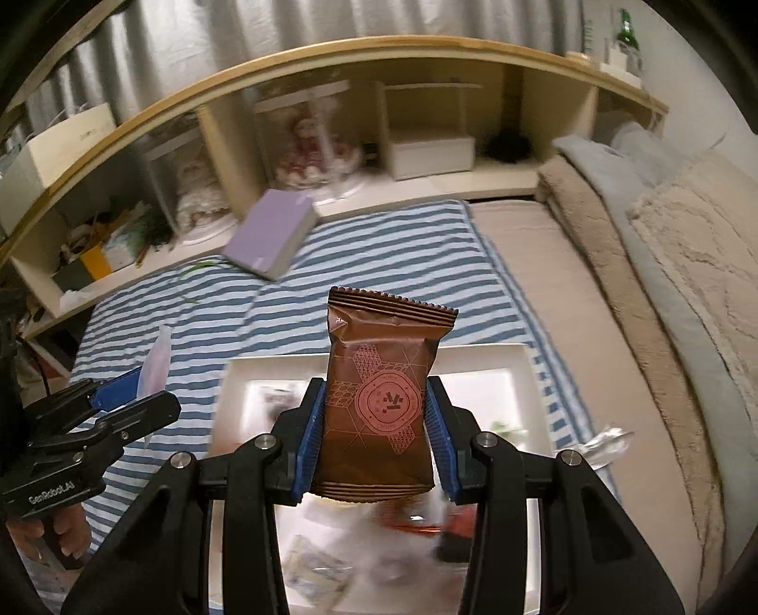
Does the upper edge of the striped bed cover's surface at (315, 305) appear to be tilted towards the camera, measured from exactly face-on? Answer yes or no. No
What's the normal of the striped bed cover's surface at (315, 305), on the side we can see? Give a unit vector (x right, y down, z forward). x=-0.05, y=-0.57, z=-0.82
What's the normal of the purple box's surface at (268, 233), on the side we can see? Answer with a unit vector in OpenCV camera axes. x=-0.06, y=-0.35, z=-0.93
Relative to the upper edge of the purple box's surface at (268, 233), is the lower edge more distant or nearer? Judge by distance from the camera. Nearer
